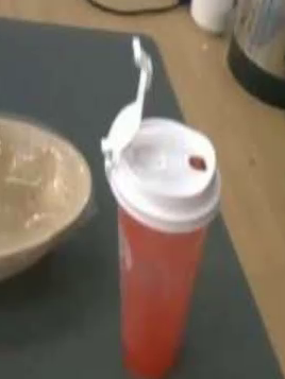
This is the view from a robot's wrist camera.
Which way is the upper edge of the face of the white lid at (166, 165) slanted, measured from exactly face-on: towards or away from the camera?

away from the camera

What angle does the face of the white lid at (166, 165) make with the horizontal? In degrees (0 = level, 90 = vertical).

6°

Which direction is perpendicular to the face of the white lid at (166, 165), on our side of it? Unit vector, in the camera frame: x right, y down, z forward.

(0.04, -0.77, -0.63)

